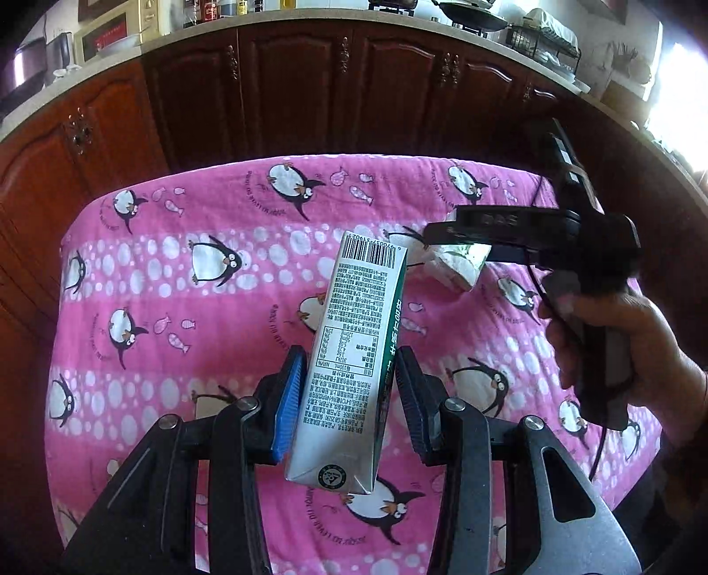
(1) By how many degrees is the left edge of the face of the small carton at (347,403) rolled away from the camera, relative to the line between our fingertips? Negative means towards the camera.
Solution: -2
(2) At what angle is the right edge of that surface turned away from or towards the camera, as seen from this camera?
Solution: 3° away from the camera
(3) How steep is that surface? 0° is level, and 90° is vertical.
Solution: 3°
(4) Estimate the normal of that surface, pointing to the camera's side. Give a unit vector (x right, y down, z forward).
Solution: [0.07, -0.52, -0.85]
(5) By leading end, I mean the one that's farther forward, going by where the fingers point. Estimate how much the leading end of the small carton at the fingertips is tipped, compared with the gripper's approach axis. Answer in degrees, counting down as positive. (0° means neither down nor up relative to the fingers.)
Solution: -45
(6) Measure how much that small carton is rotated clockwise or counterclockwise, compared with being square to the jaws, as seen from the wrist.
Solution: 13° clockwise
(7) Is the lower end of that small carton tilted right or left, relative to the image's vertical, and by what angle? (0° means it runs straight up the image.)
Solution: 10° left
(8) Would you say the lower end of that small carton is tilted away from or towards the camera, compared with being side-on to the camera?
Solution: towards the camera
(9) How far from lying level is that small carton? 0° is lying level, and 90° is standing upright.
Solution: 5°
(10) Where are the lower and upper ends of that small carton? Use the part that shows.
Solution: (328,490) and (372,235)
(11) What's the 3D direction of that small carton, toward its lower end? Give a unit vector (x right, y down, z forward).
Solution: [-0.16, 0.85, -0.50]
